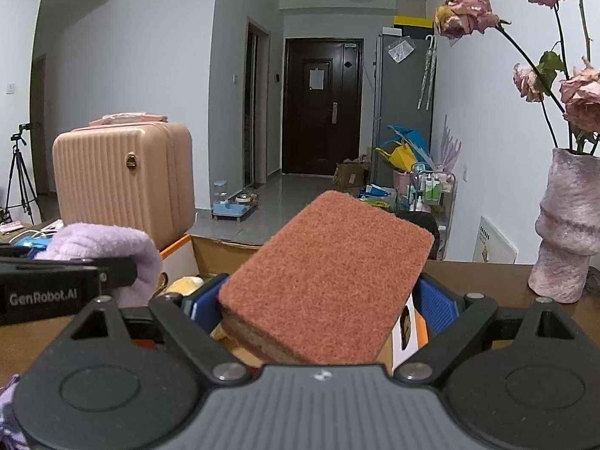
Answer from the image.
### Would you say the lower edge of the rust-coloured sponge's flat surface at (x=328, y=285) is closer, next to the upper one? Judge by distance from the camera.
Yes

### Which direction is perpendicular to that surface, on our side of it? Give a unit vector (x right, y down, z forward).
[0.05, -0.73, -0.68]

